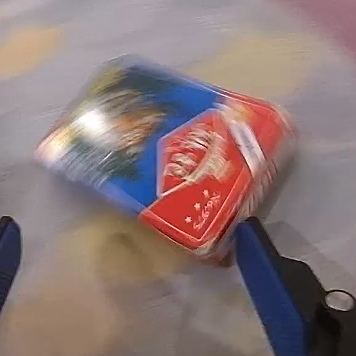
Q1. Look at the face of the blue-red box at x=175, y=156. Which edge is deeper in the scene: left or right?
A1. the left edge

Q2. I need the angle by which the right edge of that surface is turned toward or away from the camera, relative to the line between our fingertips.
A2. toward the camera by 20°

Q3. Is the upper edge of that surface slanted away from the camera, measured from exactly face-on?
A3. yes

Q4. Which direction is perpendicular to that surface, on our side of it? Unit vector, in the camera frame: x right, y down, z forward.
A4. (-0.23, -0.40, -0.89)

